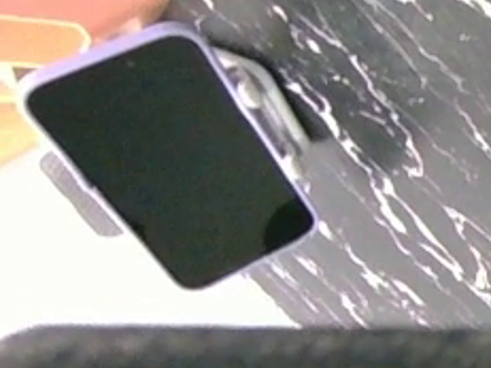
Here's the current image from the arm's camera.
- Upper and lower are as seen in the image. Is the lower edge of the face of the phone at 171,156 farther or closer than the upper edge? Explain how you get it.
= Normal (right, down, forward): [0.24, 0.49, -0.84]
Result: Farther
